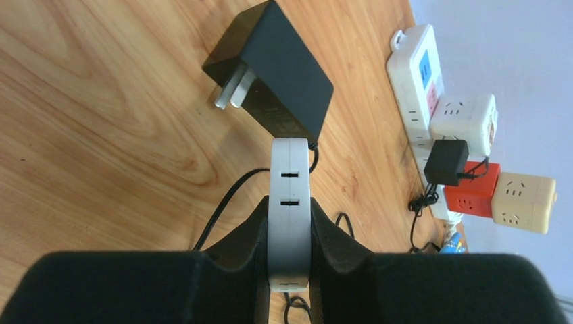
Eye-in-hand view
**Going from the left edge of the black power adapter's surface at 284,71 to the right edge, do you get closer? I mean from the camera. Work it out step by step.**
Normal (right, down, forward): (0.73, 0.03, -0.68)
Result: No.

